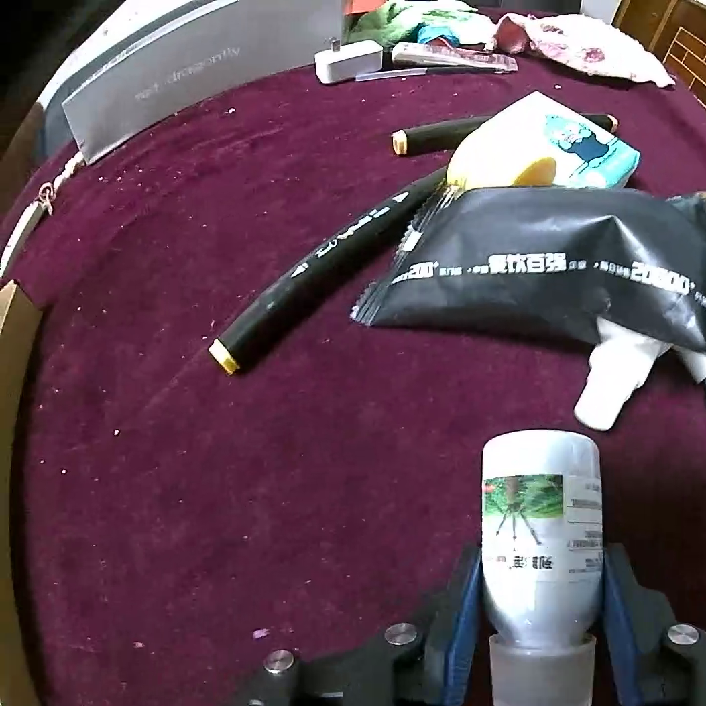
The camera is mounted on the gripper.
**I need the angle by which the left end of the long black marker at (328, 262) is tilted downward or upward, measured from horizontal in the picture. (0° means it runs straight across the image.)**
40° downward

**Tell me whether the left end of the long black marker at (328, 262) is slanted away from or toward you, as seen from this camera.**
toward me

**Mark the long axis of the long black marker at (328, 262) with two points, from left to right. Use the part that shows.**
(222, 367) and (450, 176)

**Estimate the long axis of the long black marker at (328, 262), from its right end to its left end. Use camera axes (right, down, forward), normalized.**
x=-0.70, y=0.69, z=-0.19

